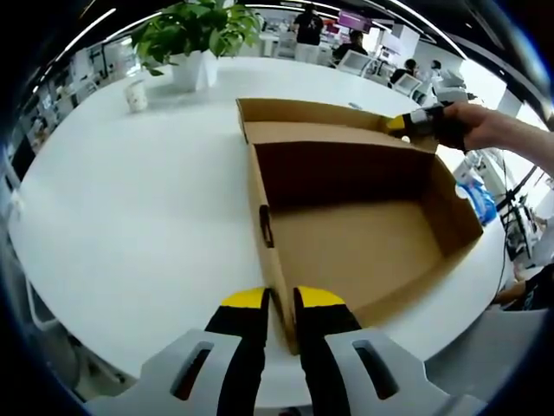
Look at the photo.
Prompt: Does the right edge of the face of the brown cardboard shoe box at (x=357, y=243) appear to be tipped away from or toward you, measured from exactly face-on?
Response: Away from me

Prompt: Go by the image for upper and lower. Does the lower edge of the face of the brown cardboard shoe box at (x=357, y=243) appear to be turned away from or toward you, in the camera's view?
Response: Toward me

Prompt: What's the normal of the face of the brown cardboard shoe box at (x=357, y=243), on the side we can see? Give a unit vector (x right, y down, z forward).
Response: x=0.13, y=-0.55, z=-0.83

